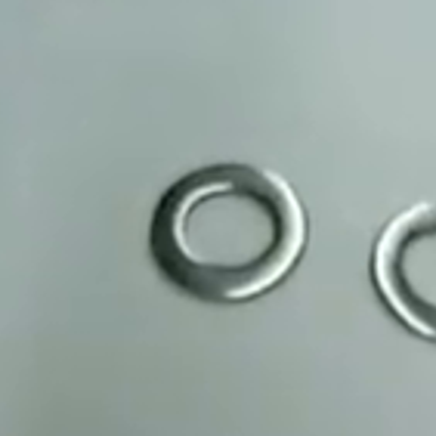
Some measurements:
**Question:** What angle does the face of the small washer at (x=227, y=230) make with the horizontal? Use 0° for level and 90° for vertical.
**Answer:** 0 degrees.

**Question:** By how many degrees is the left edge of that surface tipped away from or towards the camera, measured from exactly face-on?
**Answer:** Away by 3 degrees.

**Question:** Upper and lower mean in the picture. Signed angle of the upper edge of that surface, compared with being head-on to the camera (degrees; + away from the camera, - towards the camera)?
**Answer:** 31

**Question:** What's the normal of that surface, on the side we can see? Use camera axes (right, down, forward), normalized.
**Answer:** (-0.05, -0.53, -0.85)

